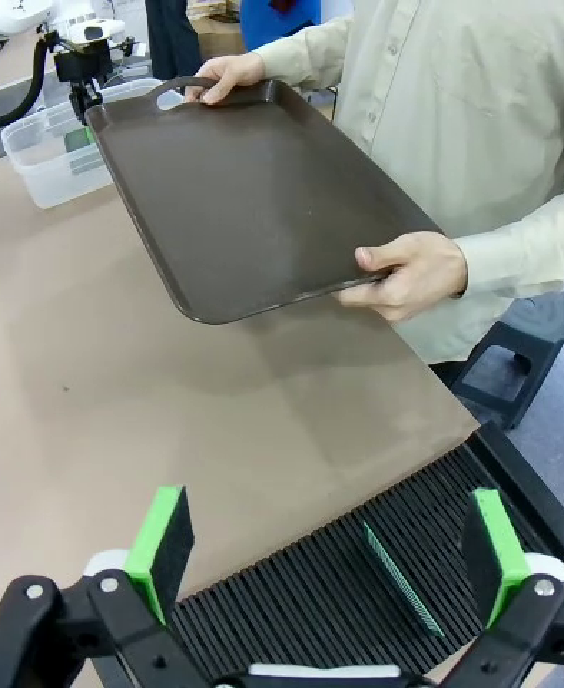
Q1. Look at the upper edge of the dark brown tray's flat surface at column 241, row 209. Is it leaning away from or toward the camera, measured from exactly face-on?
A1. Away

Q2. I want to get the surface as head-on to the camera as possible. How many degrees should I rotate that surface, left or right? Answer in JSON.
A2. {"turn": "left", "degrees": 10}

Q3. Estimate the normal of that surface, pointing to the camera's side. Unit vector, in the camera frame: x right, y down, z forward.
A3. x=0.16, y=-0.59, z=-0.79

